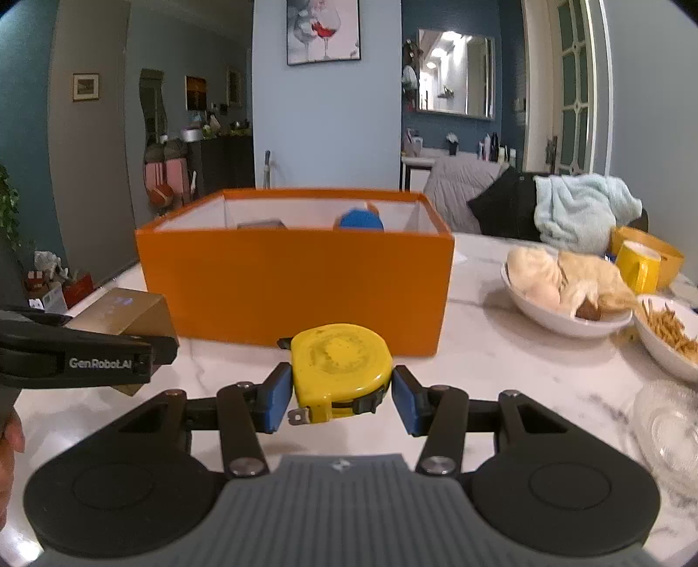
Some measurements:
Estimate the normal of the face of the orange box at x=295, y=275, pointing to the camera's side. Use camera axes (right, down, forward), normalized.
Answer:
(-0.08, 0.43, -0.90)
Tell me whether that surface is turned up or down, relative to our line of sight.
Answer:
Down
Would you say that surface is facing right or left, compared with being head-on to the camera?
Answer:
Left
